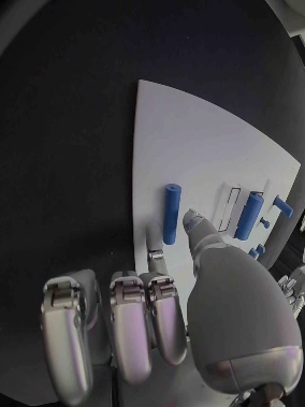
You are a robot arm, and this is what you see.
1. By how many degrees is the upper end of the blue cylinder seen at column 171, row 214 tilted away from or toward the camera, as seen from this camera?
toward the camera by 31°
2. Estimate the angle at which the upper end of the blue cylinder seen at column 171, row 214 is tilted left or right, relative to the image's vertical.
right by 5°
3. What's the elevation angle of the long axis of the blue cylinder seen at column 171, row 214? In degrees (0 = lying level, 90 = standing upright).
2°
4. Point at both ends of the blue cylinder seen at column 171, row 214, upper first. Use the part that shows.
column 173, row 184 and column 168, row 244
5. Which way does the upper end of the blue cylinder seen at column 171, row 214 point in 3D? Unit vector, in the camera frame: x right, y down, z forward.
(0.01, -0.89, -0.46)
